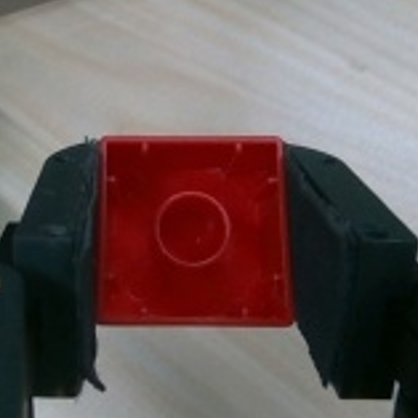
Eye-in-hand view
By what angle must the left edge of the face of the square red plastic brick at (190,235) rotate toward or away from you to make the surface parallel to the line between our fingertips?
Turn it toward me by 4°
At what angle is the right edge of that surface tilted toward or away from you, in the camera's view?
Away by 1°
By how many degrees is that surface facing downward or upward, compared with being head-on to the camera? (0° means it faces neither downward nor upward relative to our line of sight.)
Up by 11°
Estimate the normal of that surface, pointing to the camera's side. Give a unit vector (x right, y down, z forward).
(0.05, -0.23, -0.97)
